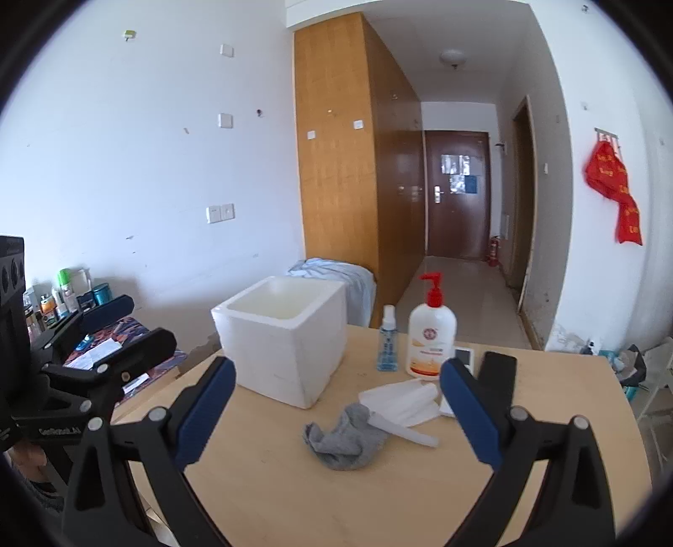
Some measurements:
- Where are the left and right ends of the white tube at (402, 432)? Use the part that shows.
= (367, 417) and (438, 444)
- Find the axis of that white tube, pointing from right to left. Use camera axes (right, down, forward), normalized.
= [-0.88, -0.30, 0.38]
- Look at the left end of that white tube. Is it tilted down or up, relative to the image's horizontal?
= up
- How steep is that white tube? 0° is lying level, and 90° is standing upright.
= 13 deg
